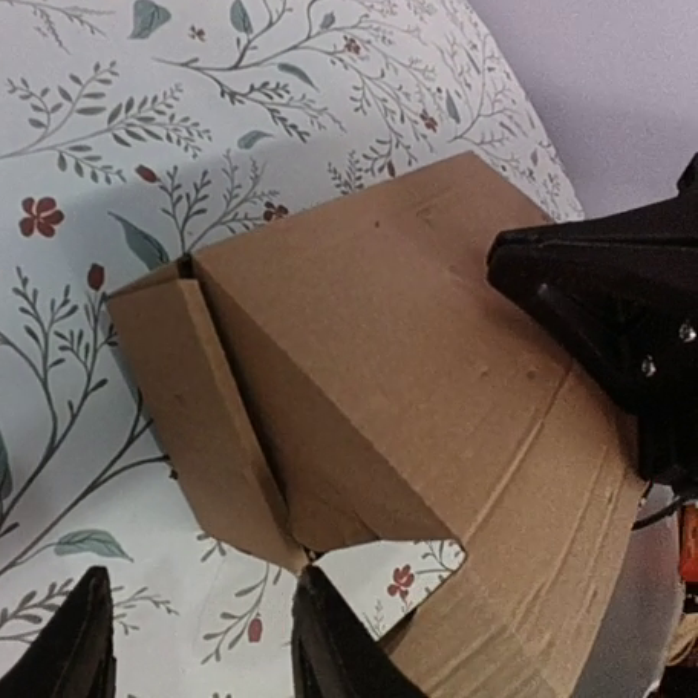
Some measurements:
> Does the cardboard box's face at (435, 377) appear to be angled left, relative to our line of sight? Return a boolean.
false
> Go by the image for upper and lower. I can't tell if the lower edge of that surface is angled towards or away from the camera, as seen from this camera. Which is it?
towards
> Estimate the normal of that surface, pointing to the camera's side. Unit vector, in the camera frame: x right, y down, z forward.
x=0.45, y=-0.57, z=-0.69
